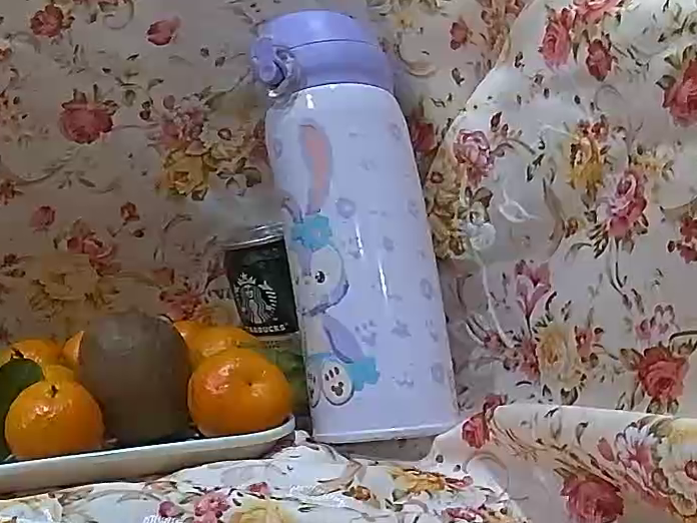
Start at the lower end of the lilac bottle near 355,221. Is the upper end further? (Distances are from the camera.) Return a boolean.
true
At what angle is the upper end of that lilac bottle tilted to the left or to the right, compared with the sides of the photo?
8° left
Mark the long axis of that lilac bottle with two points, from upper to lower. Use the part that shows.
315,9 and 378,439
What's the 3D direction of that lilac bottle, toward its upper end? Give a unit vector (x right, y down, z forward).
(-0.10, -0.98, 0.18)
